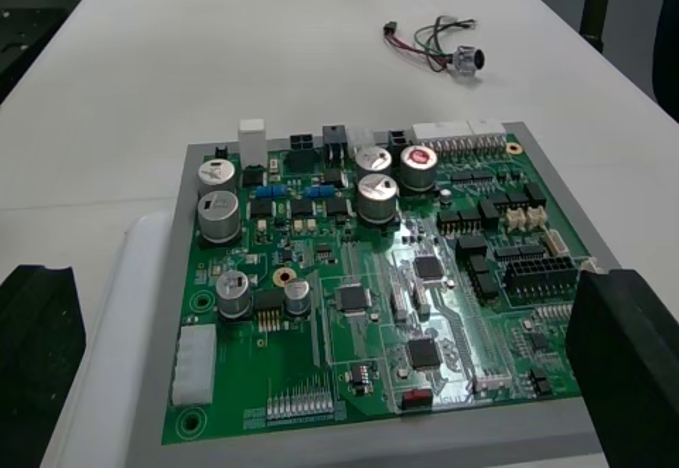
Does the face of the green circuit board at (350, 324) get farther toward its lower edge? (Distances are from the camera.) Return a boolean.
false
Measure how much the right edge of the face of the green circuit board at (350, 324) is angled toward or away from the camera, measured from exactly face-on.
1° away
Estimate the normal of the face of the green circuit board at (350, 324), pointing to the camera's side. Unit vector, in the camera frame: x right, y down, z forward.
[0.00, -0.67, -0.74]
